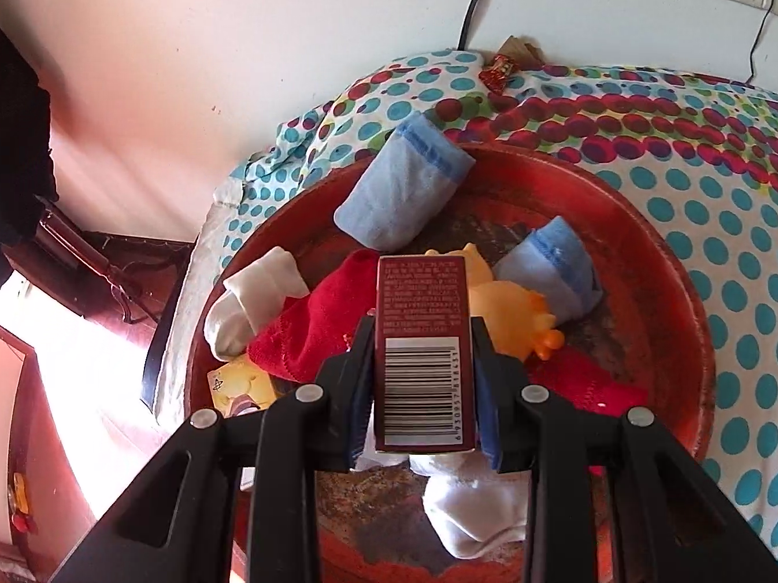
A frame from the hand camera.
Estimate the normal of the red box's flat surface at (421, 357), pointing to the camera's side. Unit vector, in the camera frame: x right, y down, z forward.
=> [-0.11, -0.33, -0.94]
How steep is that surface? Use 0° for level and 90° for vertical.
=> 12°
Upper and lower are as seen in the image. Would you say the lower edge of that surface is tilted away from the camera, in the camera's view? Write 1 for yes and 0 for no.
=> 0
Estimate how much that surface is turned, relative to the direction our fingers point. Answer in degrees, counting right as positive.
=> -4
